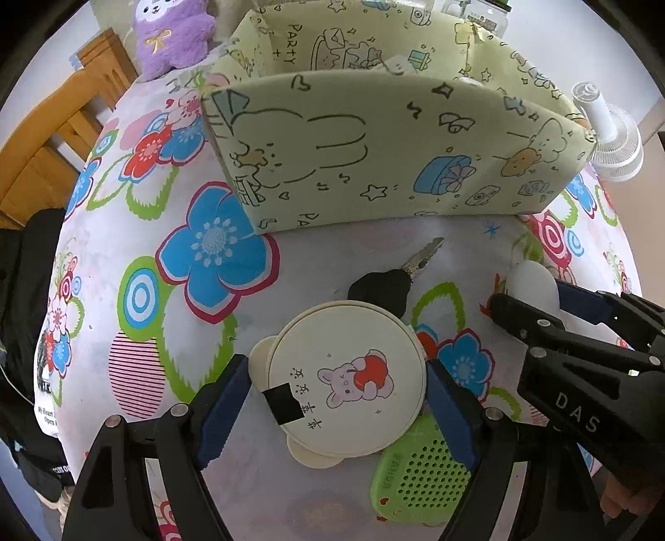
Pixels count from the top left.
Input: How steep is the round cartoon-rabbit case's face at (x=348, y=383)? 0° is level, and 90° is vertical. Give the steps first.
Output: Normal (right, down, forward): [-0.02, -0.33, -0.94]
Up: [0.01, -0.31, -0.95]
Result: 2 degrees.
